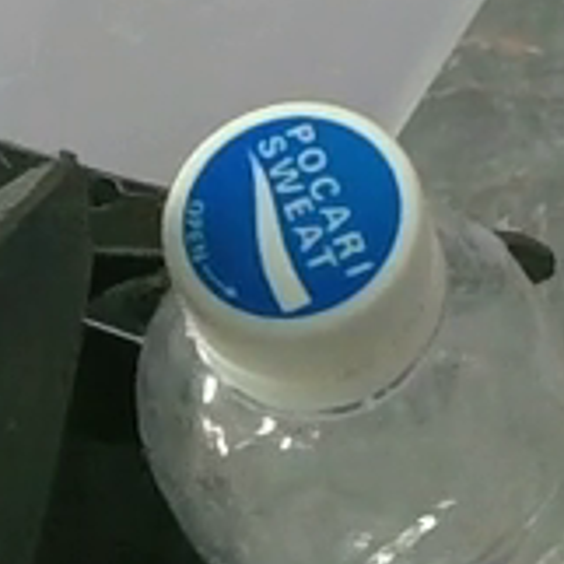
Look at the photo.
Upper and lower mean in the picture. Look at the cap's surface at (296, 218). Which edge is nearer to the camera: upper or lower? The lower edge.
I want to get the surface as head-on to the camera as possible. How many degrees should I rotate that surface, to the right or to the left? Turn it to the right by 4°.
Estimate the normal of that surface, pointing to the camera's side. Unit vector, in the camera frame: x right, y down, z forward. (-0.07, -0.28, -0.96)
